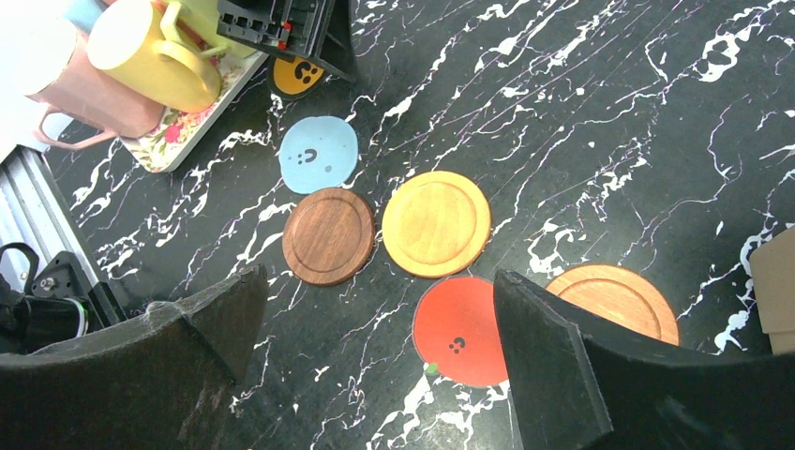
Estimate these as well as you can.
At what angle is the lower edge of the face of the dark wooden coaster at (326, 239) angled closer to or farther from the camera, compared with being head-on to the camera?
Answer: closer by 17°
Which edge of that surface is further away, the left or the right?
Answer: left
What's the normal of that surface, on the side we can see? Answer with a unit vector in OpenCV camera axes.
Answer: x=-0.32, y=-0.29, z=-0.90
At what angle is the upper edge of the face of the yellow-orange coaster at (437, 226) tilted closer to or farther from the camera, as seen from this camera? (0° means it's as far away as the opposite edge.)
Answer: farther by 17°
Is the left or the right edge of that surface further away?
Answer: left
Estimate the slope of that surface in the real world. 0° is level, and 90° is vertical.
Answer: 0°
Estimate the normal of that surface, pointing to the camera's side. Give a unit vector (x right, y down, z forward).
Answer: x=-0.32, y=-0.29, z=-0.90
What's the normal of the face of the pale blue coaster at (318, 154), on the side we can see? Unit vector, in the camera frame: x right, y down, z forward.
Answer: x=-0.31, y=-0.29, z=-0.90
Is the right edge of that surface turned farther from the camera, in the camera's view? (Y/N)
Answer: N
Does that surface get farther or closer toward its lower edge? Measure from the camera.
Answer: closer
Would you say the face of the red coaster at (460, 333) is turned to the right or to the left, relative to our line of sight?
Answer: left
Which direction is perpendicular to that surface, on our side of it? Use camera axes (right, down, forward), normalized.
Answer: x=-0.32, y=-0.27, z=-0.91
